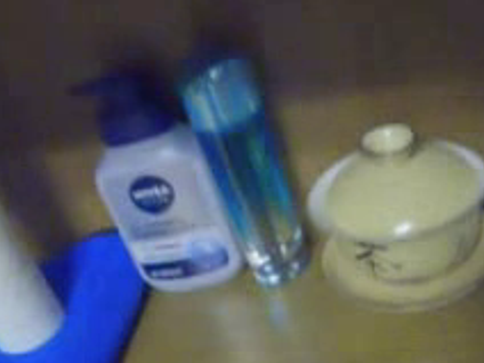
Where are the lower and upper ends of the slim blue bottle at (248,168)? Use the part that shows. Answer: (291,281) and (207,56)
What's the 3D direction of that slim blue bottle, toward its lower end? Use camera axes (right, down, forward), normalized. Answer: (0.27, 0.79, 0.55)
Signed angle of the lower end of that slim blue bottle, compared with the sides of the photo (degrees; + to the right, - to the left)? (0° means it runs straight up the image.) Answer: 20
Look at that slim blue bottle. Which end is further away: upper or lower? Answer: lower
